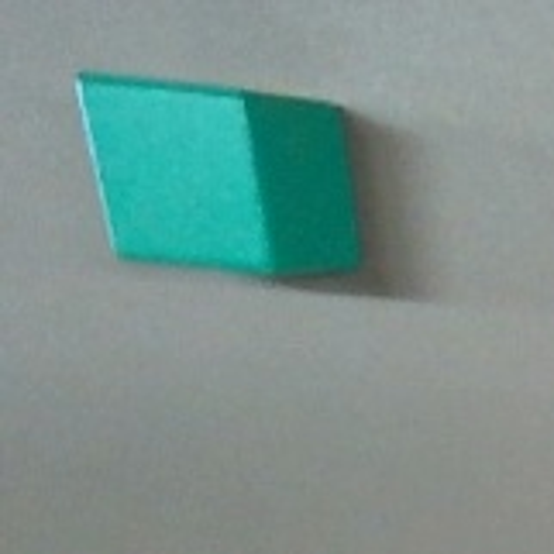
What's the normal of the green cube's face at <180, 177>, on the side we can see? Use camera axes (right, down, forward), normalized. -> (-0.51, 0.08, -0.85)
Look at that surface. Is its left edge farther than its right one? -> yes
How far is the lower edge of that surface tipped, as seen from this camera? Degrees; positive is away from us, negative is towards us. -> 2
